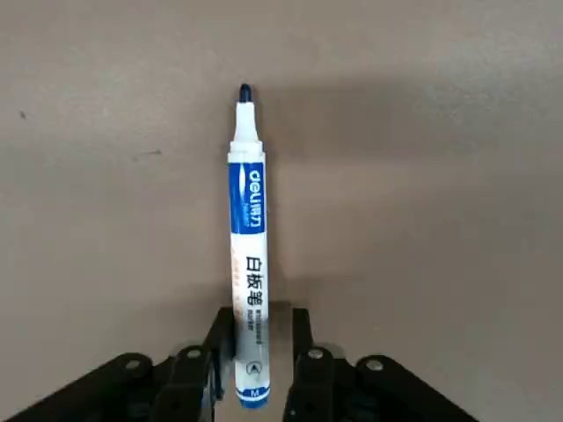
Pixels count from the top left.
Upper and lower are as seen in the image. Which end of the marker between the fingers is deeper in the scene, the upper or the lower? the lower end
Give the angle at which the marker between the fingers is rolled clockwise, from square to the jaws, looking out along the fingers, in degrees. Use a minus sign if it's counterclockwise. 0
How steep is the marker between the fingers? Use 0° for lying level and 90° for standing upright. 5 deg
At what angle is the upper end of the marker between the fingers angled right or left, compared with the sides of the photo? 2 deg left
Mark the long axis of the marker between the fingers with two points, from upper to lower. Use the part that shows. (244, 83) and (254, 408)
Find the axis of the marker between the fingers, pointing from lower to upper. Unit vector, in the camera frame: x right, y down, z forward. x=-0.01, y=-0.99, z=-0.16
